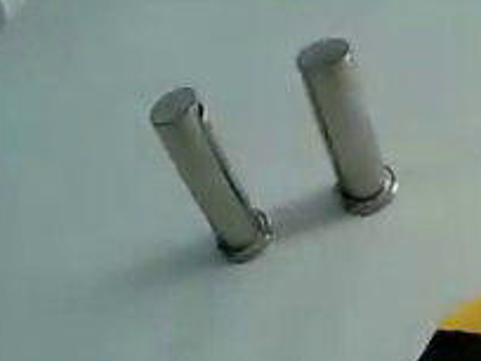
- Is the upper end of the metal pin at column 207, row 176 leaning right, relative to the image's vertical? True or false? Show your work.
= Ends: upper column 165, row 94; lower column 256, row 253
Result: False
